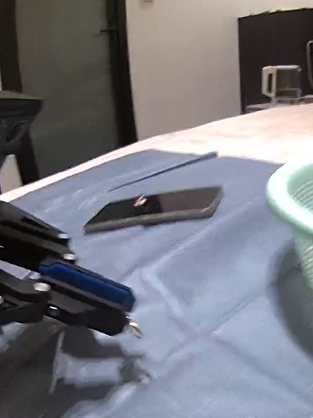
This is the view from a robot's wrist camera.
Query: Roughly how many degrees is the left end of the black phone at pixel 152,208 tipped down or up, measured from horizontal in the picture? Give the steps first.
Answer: Ends: left 82,222; right 223,199
Result: 9° down
